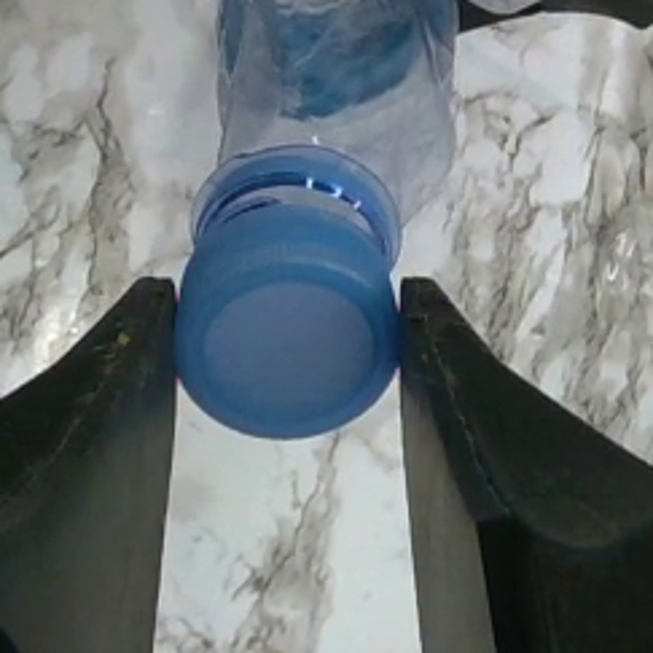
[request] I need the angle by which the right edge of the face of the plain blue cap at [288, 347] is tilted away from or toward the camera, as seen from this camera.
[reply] Away by 2 degrees.
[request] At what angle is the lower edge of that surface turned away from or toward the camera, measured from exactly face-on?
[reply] Away by 30 degrees.
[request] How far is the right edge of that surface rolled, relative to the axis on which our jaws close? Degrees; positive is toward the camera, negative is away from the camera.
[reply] -4
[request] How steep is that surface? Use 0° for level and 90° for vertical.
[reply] 25 degrees.
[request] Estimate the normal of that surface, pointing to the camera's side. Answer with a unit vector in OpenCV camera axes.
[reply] [0.07, 0.49, -0.87]
